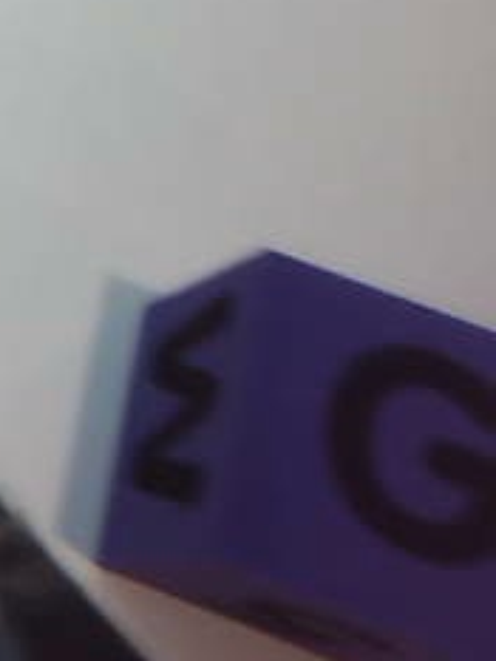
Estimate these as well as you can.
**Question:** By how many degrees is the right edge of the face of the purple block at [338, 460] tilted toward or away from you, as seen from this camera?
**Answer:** 28 degrees away from me.

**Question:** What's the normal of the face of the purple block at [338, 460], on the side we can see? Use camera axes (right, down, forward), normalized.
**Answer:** (0.42, -0.19, -0.89)

